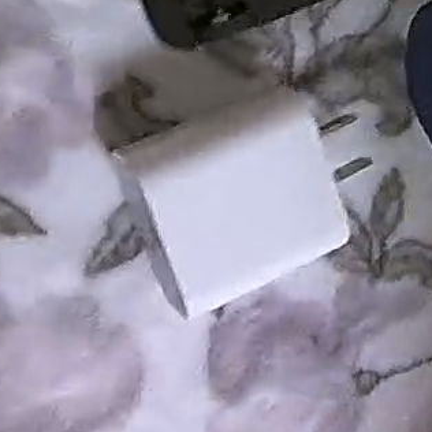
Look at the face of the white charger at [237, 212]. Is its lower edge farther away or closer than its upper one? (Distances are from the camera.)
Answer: farther away
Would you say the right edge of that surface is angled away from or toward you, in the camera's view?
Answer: away
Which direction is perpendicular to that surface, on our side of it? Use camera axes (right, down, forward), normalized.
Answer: [0.31, 0.18, -0.93]
